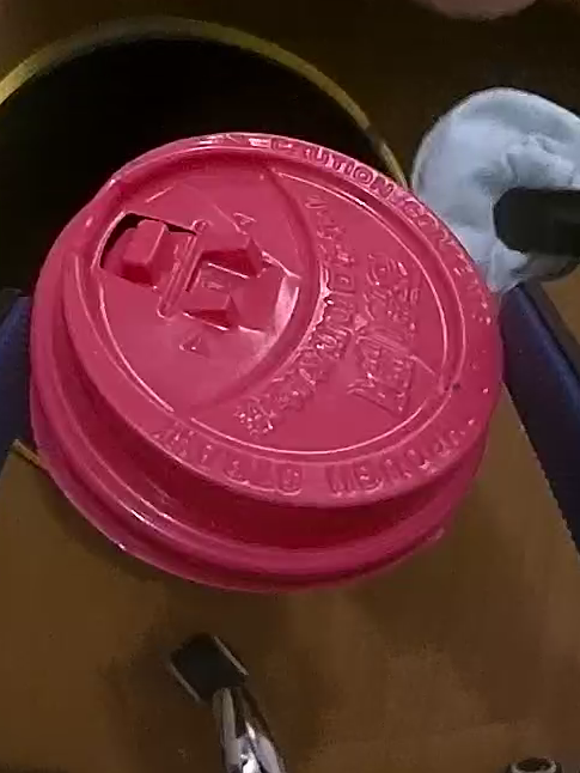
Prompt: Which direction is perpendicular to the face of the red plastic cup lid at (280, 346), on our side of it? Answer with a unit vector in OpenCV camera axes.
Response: (0.25, -0.42, -0.87)

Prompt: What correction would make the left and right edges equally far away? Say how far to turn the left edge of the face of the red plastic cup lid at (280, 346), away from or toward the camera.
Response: Turn it 16 deg away from the camera.

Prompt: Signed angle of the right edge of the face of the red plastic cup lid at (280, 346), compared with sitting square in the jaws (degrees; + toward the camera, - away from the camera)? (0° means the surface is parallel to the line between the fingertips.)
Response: -12

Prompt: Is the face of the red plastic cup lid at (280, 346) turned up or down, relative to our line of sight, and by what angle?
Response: 29 deg up.

